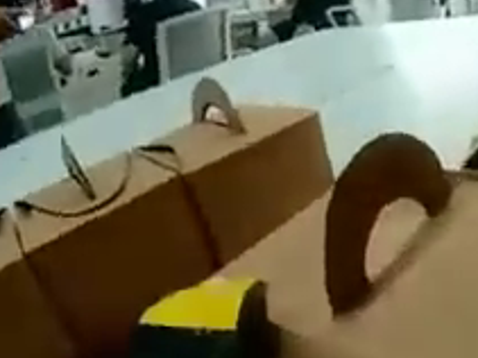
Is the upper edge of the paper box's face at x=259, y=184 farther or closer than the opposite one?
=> closer
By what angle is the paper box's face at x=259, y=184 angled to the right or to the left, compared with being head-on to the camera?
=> right by 32°
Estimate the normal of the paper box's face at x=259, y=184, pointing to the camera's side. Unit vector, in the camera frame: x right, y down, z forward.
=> (0.49, 0.18, -0.85)
